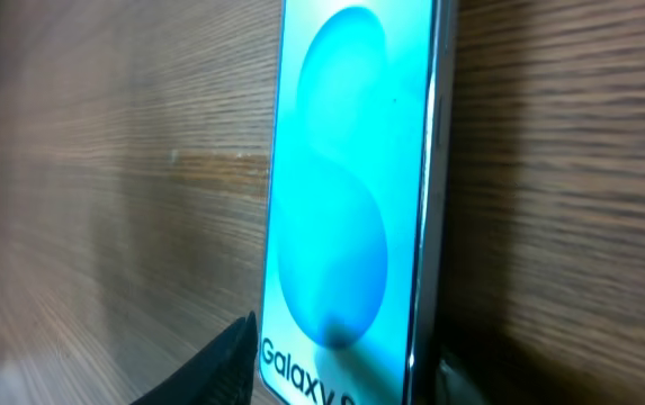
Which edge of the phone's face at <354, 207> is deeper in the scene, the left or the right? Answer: left
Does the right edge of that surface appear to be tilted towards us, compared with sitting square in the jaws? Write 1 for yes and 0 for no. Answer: 1
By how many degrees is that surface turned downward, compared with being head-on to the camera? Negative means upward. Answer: -1
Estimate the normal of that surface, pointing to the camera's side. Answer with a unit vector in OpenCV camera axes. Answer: [-0.76, -0.03, -0.65]
